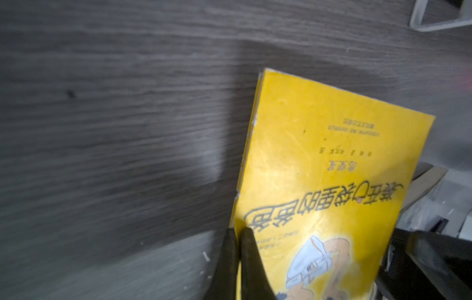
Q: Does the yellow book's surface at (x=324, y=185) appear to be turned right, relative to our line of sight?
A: yes
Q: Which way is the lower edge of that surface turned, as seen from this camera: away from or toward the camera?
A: away
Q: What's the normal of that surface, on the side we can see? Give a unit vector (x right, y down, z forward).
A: (0.33, 0.29, -0.90)
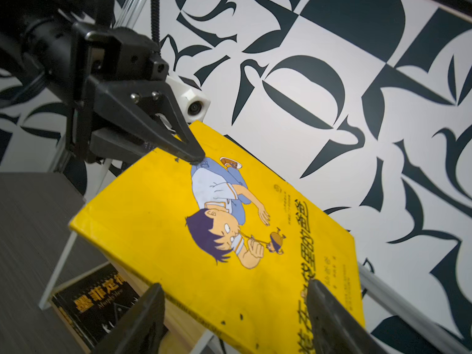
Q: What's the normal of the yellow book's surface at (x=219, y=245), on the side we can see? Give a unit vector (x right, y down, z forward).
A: (0.50, -0.58, -0.64)
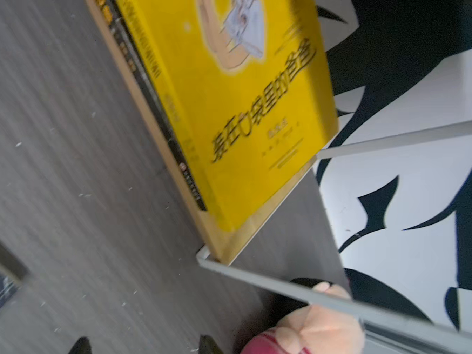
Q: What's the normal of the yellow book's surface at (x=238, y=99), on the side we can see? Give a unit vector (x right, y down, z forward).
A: (0.69, 0.01, -0.73)
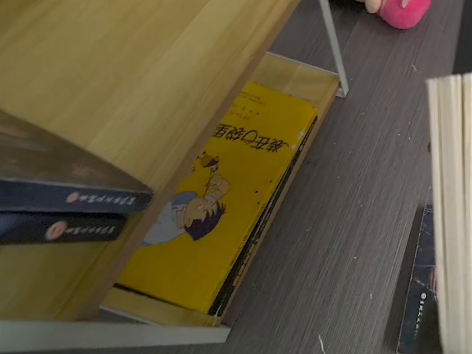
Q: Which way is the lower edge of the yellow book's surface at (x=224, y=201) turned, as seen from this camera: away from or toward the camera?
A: toward
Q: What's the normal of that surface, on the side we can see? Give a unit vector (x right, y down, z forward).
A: (-0.29, -0.39, -0.87)
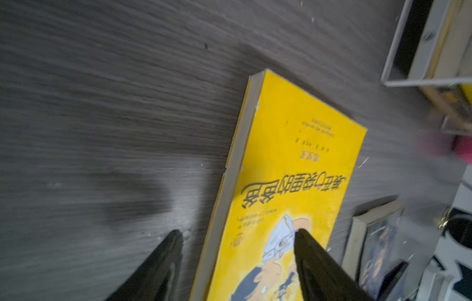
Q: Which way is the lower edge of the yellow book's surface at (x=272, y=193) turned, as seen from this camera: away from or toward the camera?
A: away
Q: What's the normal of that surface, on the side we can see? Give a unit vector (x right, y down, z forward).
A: (0.48, 0.25, -0.84)
